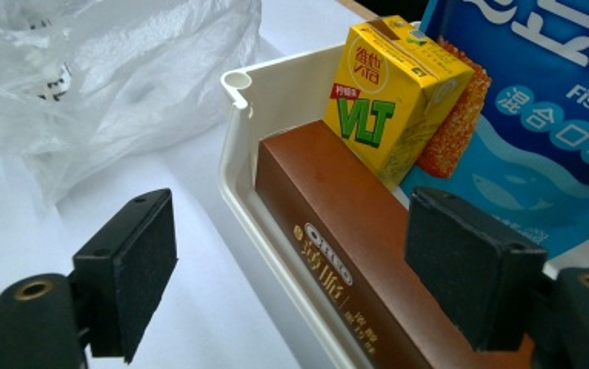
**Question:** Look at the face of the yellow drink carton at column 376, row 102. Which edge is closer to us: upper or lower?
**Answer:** upper

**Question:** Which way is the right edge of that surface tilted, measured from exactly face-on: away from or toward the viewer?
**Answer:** toward

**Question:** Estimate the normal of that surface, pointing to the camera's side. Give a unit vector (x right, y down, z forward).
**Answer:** x=-0.84, y=0.35, z=-0.41

